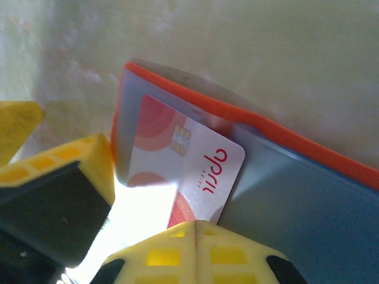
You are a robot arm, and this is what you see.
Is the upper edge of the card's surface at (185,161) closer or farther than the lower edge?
closer
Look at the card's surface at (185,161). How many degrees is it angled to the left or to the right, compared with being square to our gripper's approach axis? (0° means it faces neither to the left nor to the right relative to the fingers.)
39 degrees left
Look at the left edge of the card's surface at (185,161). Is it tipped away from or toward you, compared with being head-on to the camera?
away
